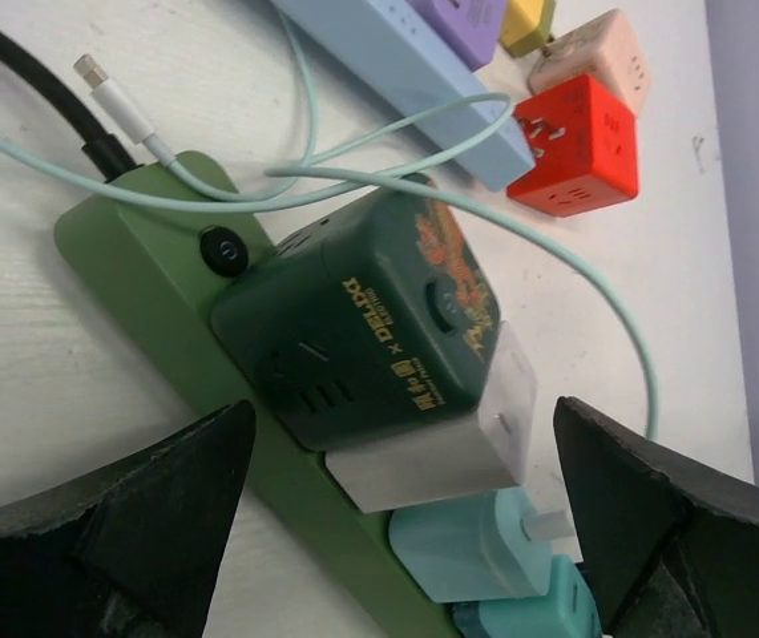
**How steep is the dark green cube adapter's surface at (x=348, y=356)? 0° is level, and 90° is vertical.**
69 degrees

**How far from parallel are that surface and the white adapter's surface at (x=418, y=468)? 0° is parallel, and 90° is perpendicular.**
3 degrees

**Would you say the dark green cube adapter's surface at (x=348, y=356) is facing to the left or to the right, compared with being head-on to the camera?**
to the left

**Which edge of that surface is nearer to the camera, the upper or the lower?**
the upper edge

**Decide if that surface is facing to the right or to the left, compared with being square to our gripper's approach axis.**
to the left

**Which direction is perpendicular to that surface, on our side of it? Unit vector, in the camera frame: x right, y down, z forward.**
x=-0.33, y=0.49, z=-0.81

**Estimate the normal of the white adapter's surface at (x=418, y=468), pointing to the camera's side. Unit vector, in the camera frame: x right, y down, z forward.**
x=-0.33, y=0.53, z=-0.78

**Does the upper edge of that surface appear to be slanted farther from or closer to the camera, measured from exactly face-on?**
closer to the camera

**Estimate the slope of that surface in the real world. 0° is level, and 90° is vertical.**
70 degrees

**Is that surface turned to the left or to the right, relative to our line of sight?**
to the left

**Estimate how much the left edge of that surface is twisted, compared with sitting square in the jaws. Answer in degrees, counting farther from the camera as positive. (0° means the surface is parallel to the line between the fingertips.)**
15

